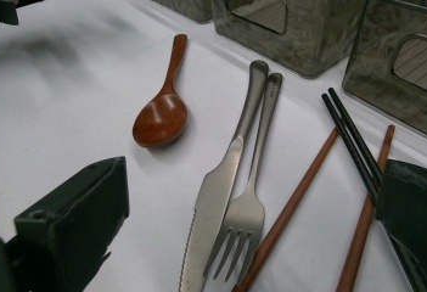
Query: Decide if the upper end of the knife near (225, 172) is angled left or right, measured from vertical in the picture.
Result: Right.
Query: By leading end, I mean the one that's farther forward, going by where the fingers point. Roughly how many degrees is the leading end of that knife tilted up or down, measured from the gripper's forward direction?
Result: 35° up.
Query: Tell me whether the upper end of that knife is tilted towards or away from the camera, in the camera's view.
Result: Away from the camera.
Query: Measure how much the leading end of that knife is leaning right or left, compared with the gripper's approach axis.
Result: 21° right.
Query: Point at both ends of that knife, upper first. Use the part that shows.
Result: (266, 62) and (181, 291)
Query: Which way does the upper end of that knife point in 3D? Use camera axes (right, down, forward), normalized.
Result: (0.33, -0.76, 0.57)
